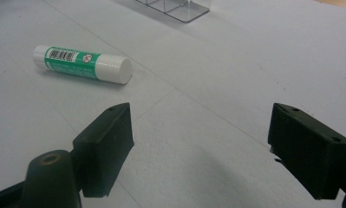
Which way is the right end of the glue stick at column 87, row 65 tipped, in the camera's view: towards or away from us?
Towards

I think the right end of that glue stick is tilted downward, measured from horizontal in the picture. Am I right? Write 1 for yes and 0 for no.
1

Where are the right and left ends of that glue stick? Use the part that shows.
column 131, row 74 and column 33, row 54

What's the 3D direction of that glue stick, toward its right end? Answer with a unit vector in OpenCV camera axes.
x=0.96, y=0.21, z=-0.20

